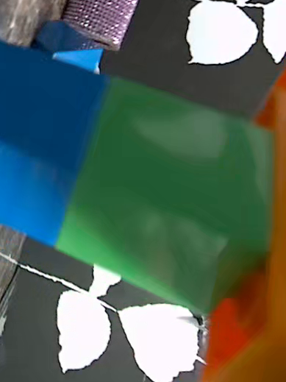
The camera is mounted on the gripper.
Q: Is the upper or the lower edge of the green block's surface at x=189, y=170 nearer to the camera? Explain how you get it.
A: Normal (right, down, forward): [0.27, -0.53, -0.80]
Result: the lower edge
